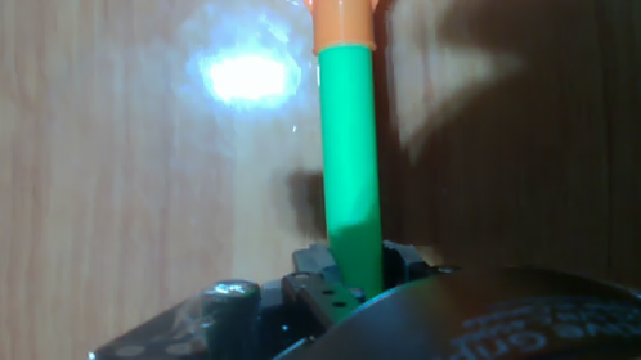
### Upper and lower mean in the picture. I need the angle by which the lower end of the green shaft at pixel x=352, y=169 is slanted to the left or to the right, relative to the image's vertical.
To the right by 5 degrees

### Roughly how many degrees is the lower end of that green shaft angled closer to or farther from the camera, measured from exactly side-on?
Closer to the camera by 4 degrees

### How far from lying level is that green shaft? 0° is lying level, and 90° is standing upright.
15 degrees

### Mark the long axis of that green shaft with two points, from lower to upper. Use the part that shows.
x=364, y=297 and x=342, y=45

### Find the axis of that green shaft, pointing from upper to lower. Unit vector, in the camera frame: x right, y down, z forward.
[0.07, 1.00, -0.05]

